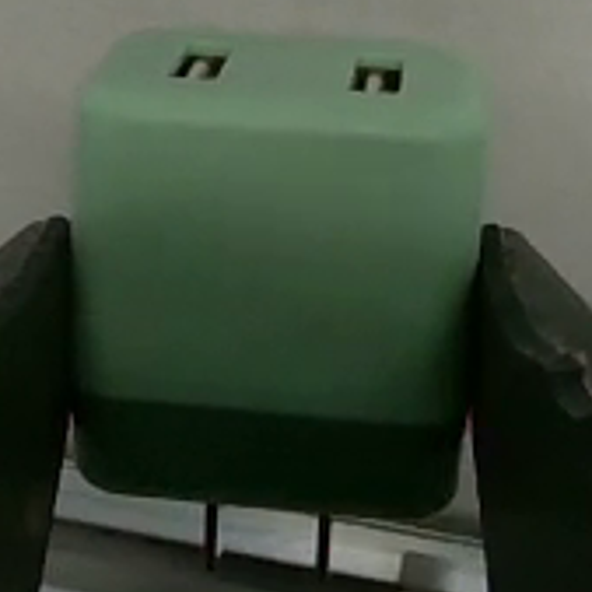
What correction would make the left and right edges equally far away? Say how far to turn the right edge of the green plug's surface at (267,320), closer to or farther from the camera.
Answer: turn it 8° farther from the camera
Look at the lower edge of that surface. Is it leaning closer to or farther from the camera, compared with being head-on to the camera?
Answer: farther
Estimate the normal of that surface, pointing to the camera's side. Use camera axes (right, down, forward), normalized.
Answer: (-0.11, 0.40, -0.91)
